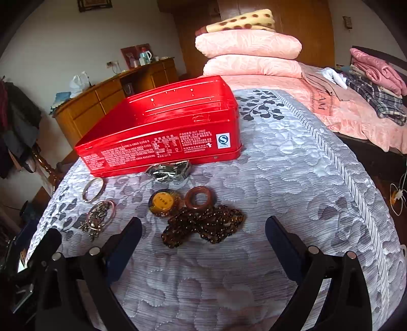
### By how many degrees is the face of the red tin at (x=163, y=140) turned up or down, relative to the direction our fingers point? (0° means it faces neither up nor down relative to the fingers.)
29 degrees down

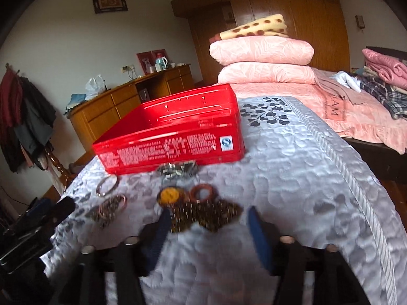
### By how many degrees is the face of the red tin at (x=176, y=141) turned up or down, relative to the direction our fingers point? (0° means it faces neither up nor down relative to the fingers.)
23 degrees down

